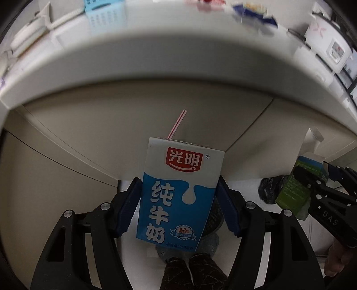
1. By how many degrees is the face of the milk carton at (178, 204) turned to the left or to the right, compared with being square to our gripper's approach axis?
left by 5 deg
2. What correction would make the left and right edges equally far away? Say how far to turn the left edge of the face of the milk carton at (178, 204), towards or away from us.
turn it towards us by 3 deg
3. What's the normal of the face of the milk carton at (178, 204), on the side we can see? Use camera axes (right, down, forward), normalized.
(-0.06, -0.17, -0.98)
